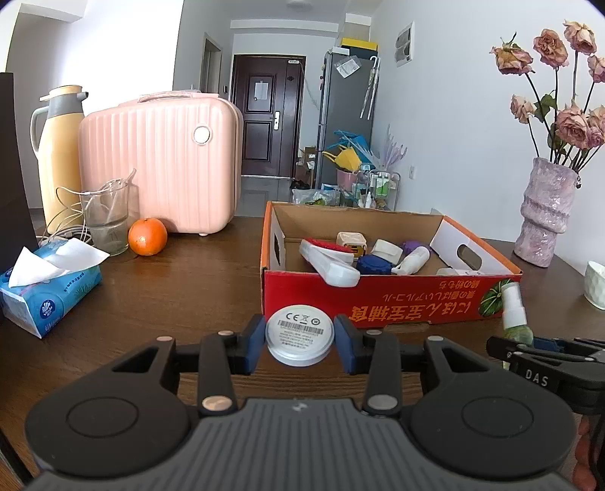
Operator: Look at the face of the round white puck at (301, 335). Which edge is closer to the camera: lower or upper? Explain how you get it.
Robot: Normal (right, down, forward): x=0.02, y=-0.75, z=-0.66
Result: The lower edge
